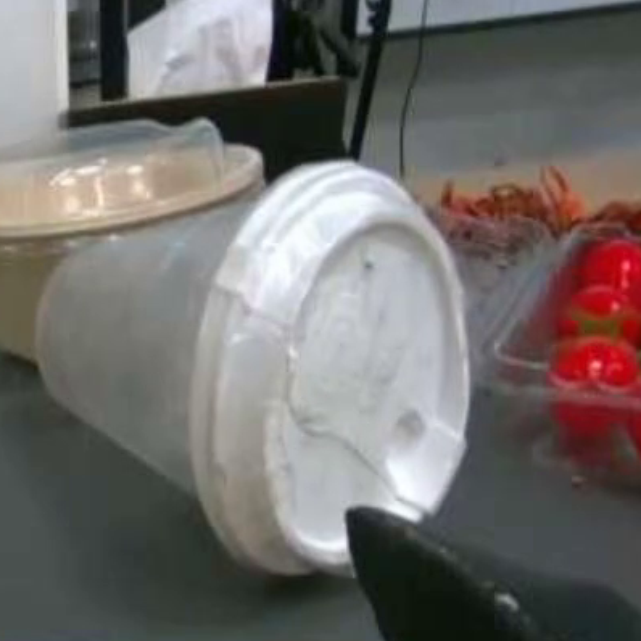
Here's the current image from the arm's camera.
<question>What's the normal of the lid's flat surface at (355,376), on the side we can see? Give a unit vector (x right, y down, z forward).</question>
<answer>(0.68, 0.09, -0.72)</answer>
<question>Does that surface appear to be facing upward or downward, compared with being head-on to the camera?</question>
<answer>down</answer>
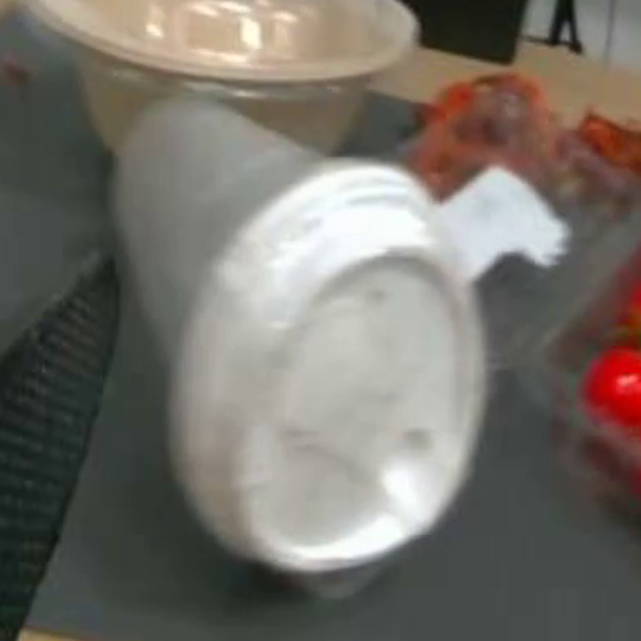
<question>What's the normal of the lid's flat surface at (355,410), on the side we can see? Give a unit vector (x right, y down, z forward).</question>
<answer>(0.45, 0.39, -0.80)</answer>
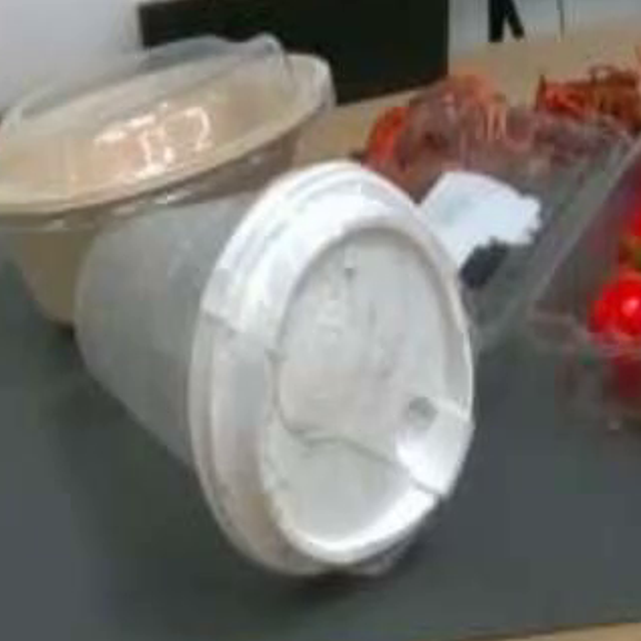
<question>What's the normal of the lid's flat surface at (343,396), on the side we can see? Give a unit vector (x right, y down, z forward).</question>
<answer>(0.60, 0.13, -0.79)</answer>
